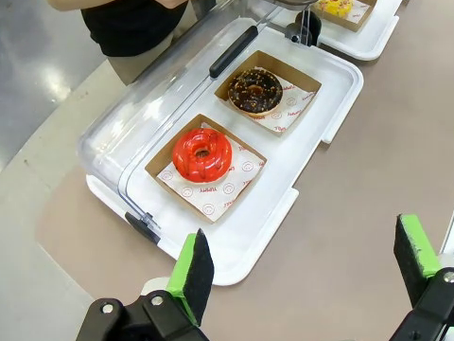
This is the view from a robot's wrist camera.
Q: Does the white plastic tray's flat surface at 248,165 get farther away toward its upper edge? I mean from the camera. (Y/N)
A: Y
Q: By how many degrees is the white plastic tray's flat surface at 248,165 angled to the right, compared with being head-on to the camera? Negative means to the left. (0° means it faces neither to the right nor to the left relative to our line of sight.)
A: -1
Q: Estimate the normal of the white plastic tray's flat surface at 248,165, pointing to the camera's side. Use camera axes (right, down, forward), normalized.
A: (-0.08, -0.41, -0.91)
